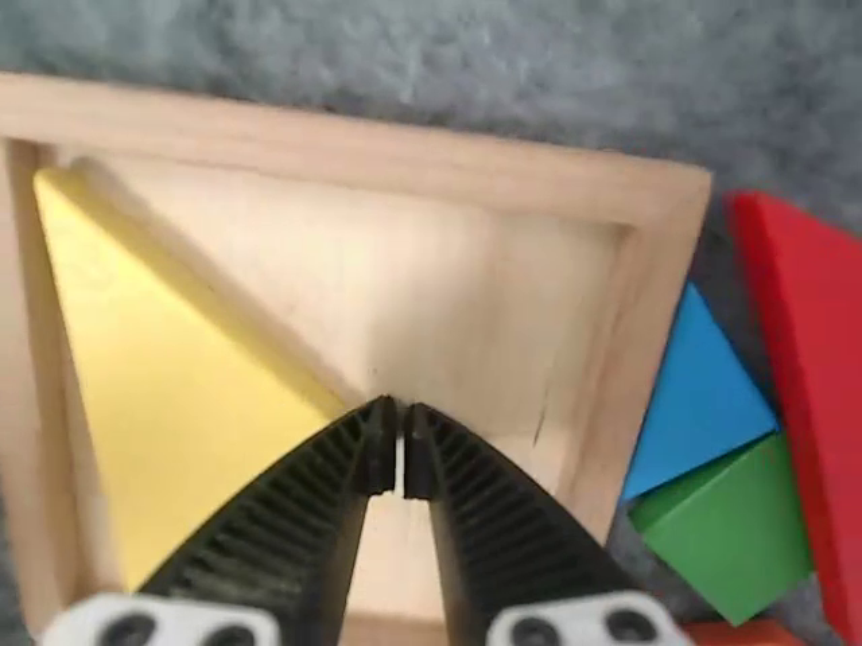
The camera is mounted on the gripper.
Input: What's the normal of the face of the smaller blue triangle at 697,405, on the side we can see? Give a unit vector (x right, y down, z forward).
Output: x=-0.05, y=0.33, z=-0.94
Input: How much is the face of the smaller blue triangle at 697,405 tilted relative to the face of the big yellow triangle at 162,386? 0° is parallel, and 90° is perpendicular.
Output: 7 degrees
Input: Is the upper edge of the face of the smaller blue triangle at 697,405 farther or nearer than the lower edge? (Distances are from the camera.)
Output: nearer
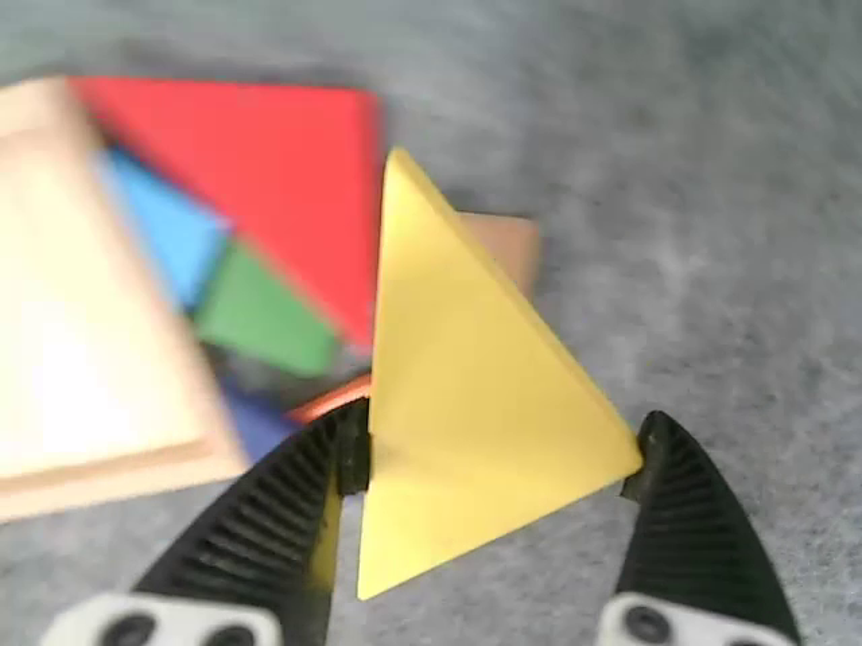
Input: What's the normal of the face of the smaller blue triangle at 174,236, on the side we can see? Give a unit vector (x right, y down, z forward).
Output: x=-0.09, y=0.45, z=-0.89
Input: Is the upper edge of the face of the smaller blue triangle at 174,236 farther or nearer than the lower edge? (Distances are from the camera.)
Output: nearer
